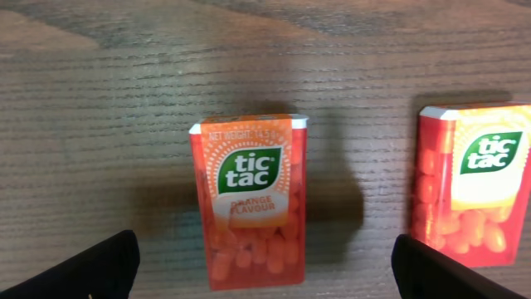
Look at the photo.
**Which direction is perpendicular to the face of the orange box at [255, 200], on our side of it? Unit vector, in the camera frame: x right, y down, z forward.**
(0.07, 0.25, -0.96)

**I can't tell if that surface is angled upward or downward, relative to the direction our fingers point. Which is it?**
up

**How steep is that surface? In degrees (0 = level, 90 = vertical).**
2 degrees

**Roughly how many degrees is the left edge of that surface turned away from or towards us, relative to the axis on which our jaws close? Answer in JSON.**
{"direction": "towards", "degrees": 6}

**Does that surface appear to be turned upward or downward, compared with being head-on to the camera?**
down

